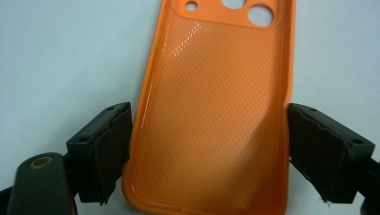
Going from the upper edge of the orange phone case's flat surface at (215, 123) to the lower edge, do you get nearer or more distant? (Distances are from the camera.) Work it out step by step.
Normal (right, down, forward): (-0.01, -0.25, -0.97)
Result: nearer
